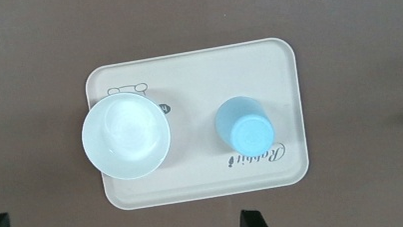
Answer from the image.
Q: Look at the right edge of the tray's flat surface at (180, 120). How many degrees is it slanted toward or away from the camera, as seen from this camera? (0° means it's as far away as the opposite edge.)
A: away from the camera by 2°
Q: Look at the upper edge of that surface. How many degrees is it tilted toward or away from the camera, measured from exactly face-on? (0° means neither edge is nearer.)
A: toward the camera by 13°
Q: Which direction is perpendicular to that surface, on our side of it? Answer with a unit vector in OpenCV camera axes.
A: (0.09, 0.20, -0.98)
